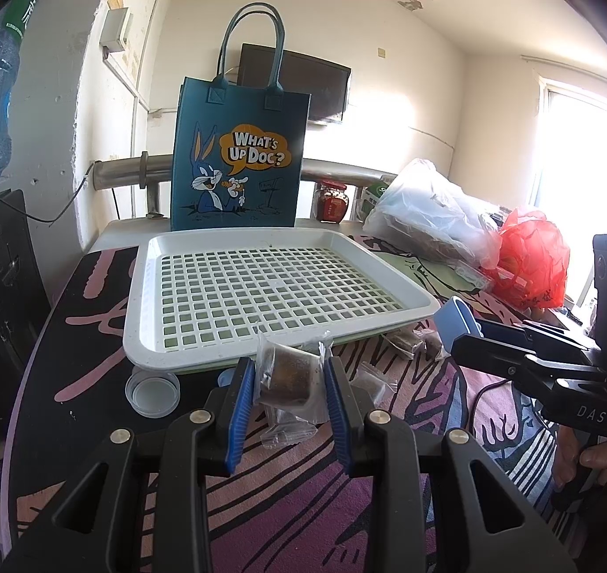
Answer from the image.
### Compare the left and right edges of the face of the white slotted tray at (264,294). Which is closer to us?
The left edge.

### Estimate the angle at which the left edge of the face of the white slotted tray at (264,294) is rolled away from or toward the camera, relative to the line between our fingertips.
Toward the camera by 7°.

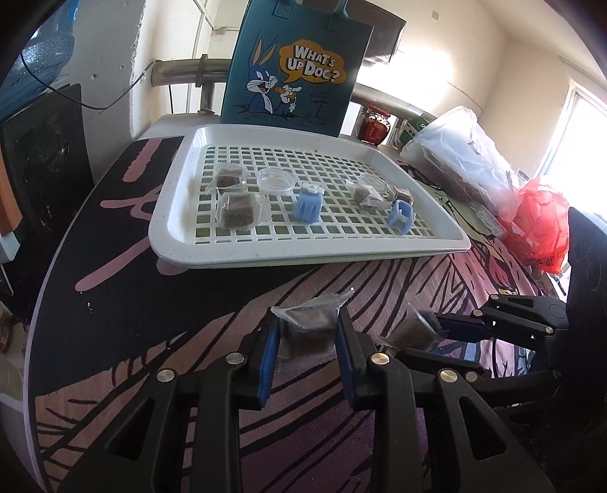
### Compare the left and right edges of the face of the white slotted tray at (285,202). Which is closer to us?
The left edge.

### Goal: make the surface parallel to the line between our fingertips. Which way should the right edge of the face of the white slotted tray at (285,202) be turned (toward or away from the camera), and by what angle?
Turn it toward the camera by 13°.

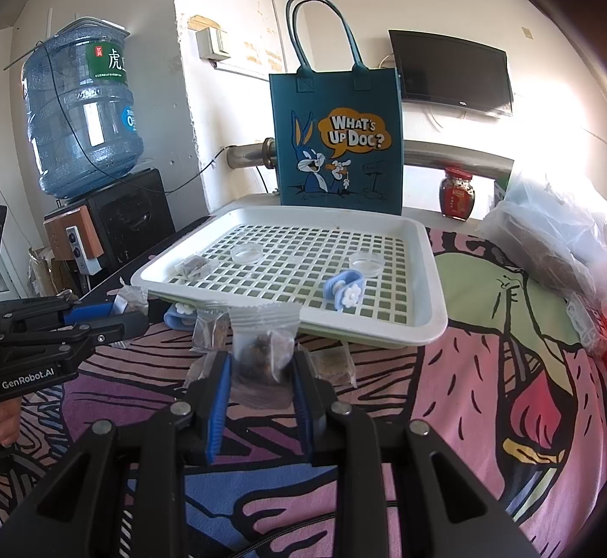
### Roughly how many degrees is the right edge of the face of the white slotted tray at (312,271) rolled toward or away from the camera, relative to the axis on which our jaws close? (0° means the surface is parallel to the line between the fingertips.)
Toward the camera by 8°.

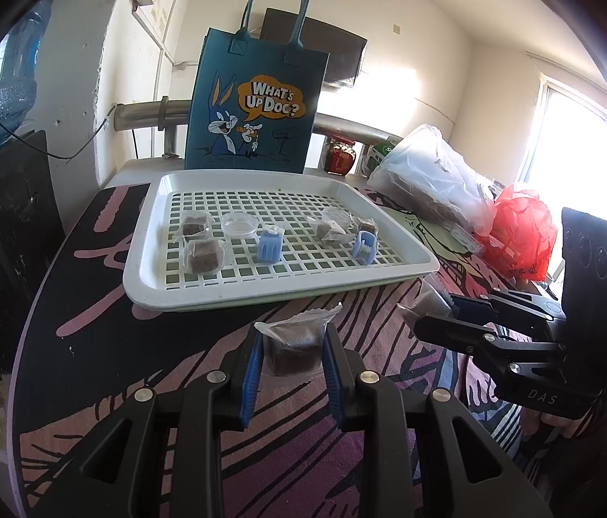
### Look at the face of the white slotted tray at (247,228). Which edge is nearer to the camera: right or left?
The left edge.

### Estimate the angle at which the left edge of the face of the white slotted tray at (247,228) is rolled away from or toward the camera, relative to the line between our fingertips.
Toward the camera by 11°.

